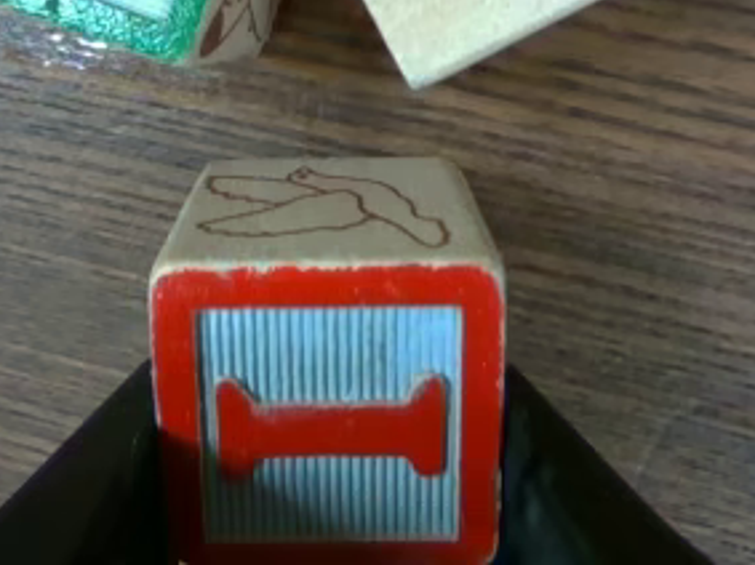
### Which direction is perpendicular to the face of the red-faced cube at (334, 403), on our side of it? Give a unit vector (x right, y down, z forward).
[0.01, 0.34, -0.94]

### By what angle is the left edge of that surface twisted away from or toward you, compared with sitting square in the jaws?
2° away.

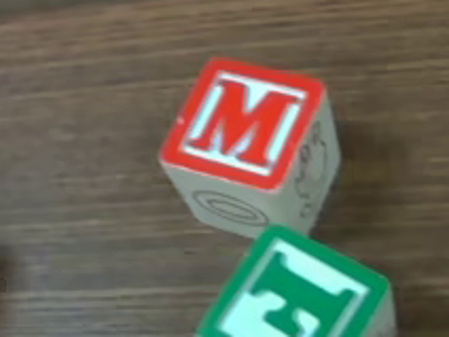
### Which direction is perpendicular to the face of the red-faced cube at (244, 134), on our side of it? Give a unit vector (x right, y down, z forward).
[-0.26, -0.50, -0.83]

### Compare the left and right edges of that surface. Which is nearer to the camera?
Right.

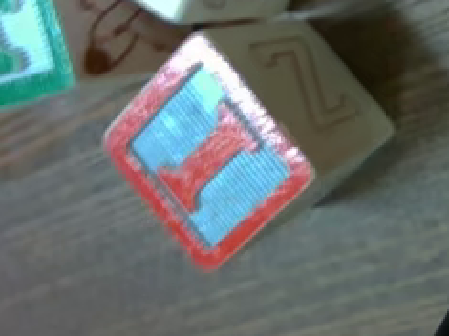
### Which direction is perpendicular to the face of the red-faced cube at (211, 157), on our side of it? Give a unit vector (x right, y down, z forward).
[-0.55, 0.27, -0.79]

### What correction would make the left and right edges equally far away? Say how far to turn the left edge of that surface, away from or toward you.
Turn it 36° toward me.

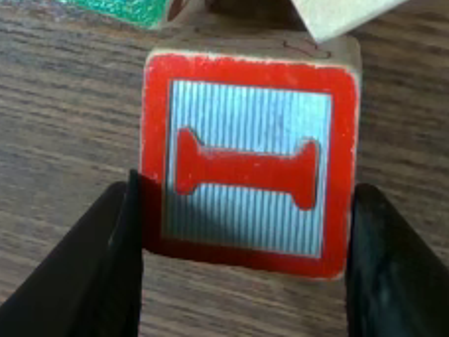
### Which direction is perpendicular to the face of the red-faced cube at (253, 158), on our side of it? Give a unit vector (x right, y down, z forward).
[-0.20, 0.31, -0.93]

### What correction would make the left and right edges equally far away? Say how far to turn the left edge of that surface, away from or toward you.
Turn it 10° toward me.

